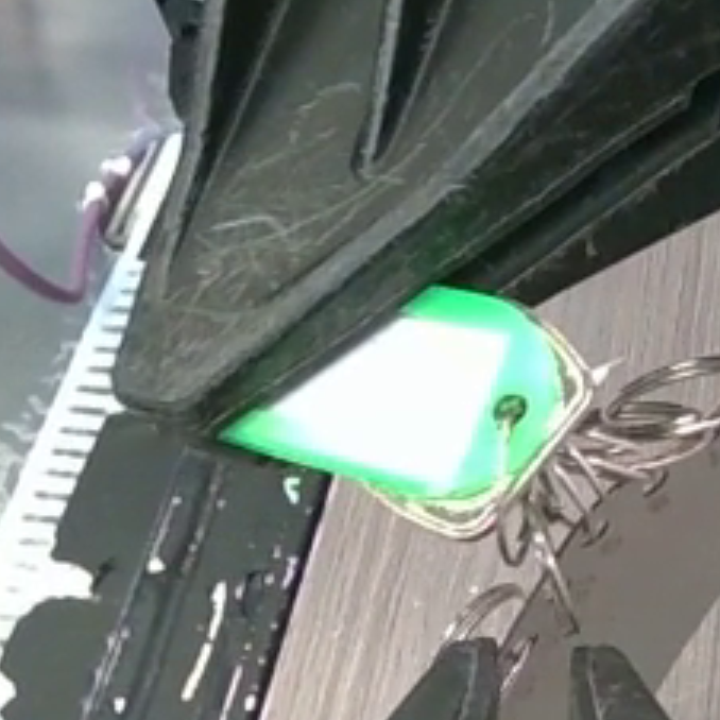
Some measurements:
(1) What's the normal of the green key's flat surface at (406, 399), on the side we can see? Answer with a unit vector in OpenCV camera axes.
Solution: x=-0.45, y=-0.37, z=-0.81
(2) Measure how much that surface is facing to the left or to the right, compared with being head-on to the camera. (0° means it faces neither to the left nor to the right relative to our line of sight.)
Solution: to the left by 27 degrees
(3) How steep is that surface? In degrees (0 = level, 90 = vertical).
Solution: 21 degrees
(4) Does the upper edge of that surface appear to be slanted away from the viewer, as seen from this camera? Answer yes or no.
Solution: yes
